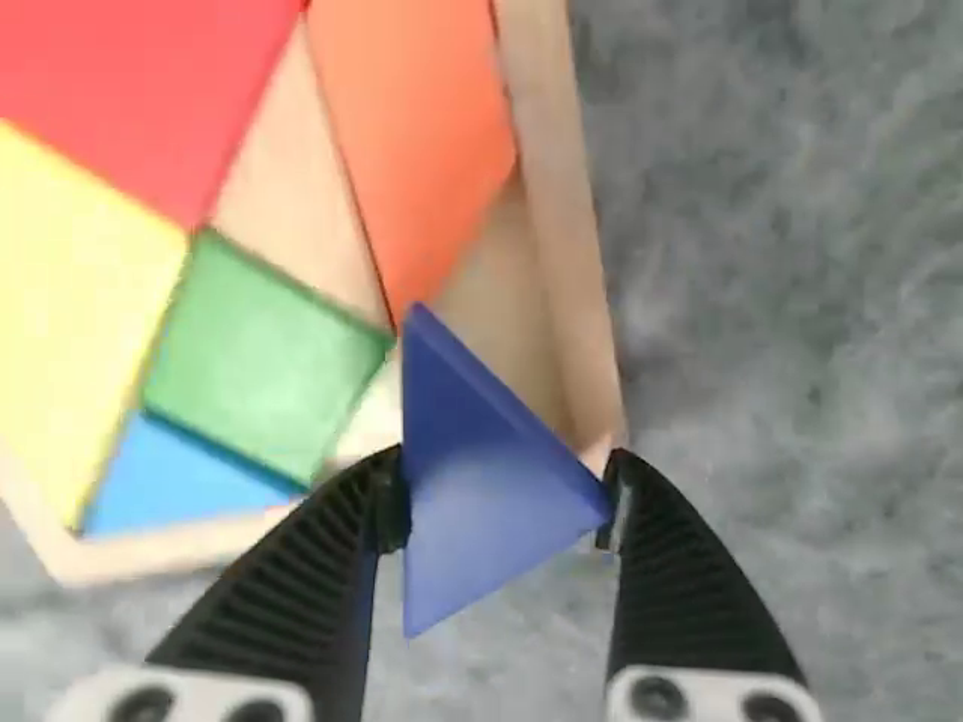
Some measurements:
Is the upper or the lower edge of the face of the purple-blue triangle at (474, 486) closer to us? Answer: upper
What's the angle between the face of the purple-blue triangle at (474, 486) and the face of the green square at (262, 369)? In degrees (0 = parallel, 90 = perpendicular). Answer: 9 degrees
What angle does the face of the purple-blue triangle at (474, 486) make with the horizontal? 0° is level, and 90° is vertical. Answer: 9 degrees
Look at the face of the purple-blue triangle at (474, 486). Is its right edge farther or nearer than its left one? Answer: nearer
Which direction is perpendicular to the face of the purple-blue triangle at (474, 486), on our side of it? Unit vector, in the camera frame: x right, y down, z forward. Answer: (-0.20, 0.45, -0.87)
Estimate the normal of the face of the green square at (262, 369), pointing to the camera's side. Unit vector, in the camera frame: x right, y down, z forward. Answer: (-0.05, 0.47, -0.88)
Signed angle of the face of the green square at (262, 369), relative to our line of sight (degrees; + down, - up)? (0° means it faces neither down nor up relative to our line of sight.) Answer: 30
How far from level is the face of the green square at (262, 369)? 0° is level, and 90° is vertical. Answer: 2 degrees
